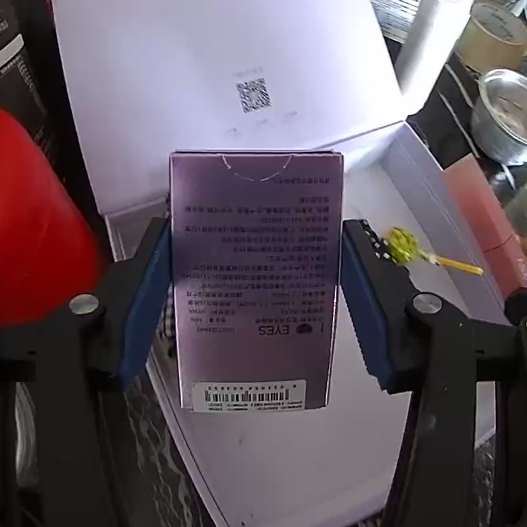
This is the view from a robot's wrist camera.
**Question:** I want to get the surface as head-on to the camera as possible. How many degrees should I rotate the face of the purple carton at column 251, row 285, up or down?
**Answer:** Turn it 20° up

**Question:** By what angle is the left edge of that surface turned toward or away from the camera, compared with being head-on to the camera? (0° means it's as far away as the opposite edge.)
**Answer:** 1° toward

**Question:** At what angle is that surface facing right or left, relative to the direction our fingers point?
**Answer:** 0°

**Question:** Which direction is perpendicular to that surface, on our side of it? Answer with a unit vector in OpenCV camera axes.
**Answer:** x=0.05, y=0.29, z=-0.96

